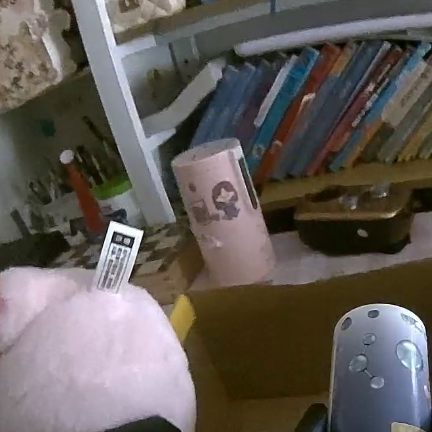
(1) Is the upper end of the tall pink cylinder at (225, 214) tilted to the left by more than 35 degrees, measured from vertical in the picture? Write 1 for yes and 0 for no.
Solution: 0
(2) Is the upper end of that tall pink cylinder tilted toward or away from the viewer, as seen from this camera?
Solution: toward
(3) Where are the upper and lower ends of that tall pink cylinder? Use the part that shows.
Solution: (203, 144) and (249, 283)
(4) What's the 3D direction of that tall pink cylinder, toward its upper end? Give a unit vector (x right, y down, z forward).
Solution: x=-0.32, y=-0.89, z=-0.32
